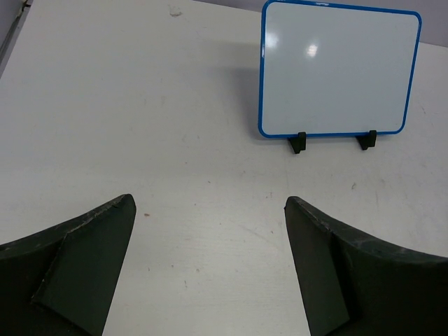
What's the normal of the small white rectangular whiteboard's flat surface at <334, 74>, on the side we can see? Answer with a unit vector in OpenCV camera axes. (0.24, 0.24, -0.94)
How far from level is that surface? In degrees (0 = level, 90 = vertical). 38°
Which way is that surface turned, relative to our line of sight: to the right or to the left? right
